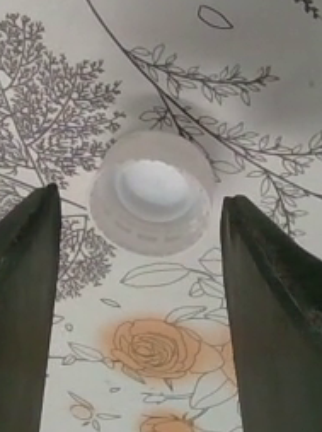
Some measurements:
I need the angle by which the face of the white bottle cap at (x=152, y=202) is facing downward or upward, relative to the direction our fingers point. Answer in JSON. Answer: {"direction": "up", "degrees": 42}
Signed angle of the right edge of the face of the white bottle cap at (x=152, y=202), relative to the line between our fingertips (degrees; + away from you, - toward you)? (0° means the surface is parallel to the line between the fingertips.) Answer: -4
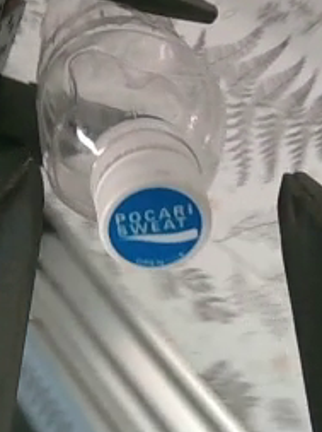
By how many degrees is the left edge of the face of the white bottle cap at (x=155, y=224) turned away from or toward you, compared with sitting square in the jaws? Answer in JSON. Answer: {"direction": "toward", "degrees": 7}
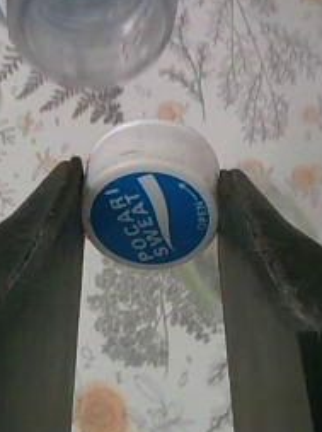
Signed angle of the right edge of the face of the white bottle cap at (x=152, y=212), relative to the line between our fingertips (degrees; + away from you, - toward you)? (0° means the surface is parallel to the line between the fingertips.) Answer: 0
